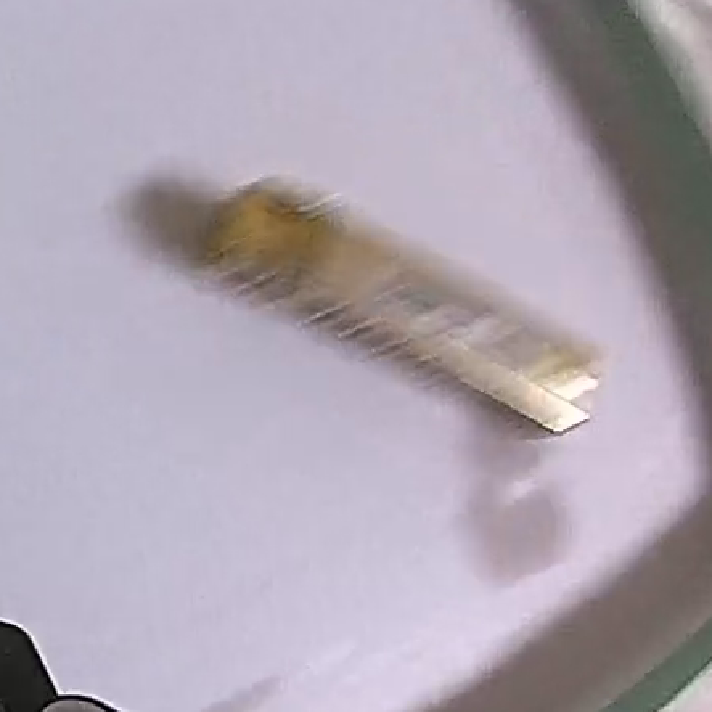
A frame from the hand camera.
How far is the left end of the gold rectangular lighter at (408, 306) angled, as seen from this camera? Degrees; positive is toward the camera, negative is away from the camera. 17
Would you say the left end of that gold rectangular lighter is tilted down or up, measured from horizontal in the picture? up
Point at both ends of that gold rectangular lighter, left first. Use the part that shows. (217, 212) and (591, 408)
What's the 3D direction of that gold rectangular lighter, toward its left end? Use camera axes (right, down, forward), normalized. [-0.87, -0.41, -0.26]
